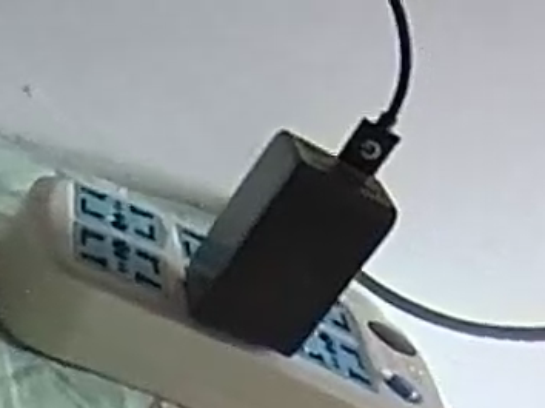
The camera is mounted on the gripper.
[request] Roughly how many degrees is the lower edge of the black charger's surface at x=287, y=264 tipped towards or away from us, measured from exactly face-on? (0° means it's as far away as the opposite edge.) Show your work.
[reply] Normal (right, down, forward): x=0.08, y=0.39, z=-0.92
Result: away by 26 degrees
